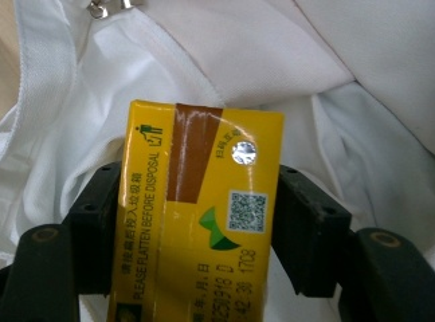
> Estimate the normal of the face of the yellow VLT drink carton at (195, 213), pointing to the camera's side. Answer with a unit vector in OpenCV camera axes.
x=0.14, y=0.02, z=-0.99
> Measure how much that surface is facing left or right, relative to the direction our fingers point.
3° left.
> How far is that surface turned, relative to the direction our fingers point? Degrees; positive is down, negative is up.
-17
